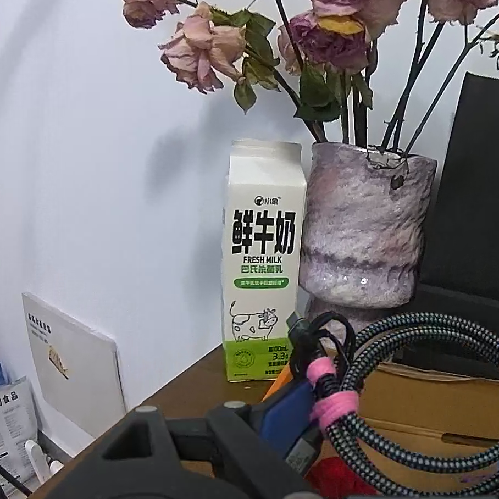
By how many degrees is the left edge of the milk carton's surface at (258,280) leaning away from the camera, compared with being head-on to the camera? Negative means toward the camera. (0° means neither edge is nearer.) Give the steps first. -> Normal (right, down, forward): [0.08, 0.25, -0.97]
Result: -6
